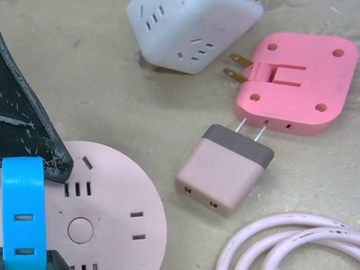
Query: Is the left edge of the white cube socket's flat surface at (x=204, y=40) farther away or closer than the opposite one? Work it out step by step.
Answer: Normal (right, down, forward): x=0.33, y=0.85, z=-0.42
Result: Closer.
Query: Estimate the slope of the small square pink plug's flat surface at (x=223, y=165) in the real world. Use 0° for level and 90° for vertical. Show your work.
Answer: Normal (right, down, forward): x=-0.04, y=-0.42, z=-0.91
Up: x=0.01, y=-0.45, z=-0.89
Result: 3°.
